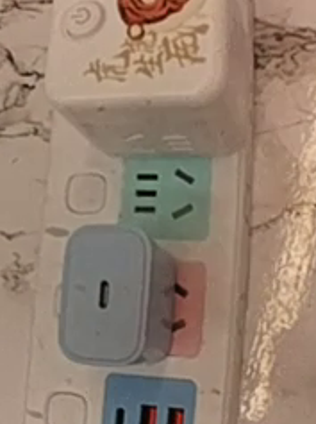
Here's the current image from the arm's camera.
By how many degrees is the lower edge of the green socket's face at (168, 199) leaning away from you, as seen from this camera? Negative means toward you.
-14
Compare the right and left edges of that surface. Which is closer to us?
The right edge
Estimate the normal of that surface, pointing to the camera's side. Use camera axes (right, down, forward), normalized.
(-0.22, -0.22, -0.95)
